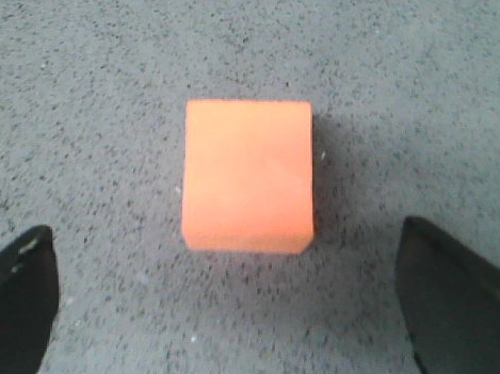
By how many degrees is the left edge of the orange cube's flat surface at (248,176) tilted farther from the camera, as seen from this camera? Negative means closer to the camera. -3
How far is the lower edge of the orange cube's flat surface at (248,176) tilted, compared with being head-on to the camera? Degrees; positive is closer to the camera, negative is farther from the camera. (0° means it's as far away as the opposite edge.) 16
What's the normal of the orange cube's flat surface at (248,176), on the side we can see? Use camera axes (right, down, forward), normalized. [0.05, -0.25, -0.97]
